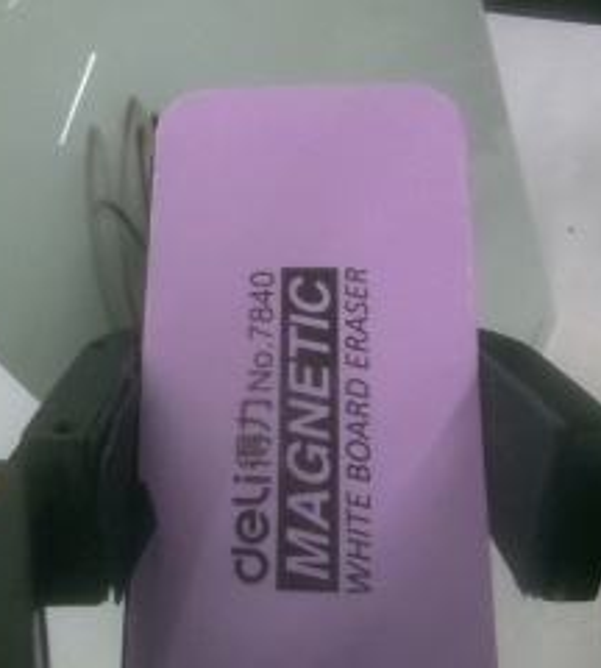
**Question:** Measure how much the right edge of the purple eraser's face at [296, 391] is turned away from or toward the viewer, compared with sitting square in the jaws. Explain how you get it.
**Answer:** Normal (right, down, forward): x=0.04, y=-0.15, z=-0.99
Line between the fingertips: x=1.00, y=0.00, z=0.10
Result: 3° toward

